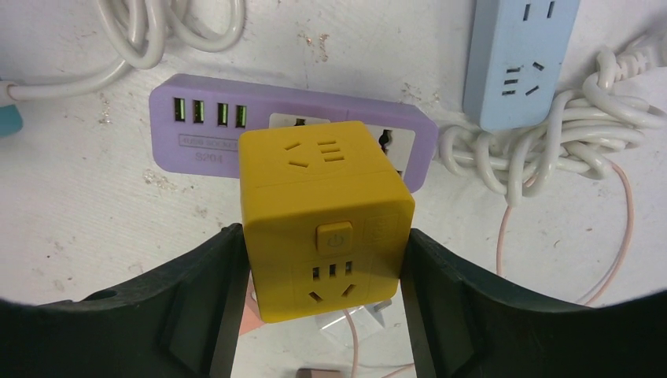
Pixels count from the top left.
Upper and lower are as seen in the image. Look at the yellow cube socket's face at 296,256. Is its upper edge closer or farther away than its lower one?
Closer.
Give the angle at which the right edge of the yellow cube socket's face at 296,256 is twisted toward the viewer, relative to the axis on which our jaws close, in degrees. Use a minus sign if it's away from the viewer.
-11
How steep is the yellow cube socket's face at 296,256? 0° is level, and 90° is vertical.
8°.
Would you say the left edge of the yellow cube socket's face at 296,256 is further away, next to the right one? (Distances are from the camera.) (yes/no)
No.
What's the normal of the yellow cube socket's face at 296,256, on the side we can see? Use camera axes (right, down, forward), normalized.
[0.20, 0.55, -0.81]
